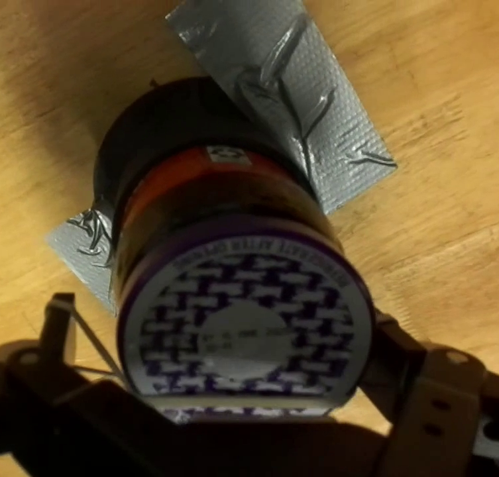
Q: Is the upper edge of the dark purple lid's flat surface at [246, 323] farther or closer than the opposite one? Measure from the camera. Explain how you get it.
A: Normal (right, down, forward): [0.20, 0.36, -0.91]
Result: Closer.
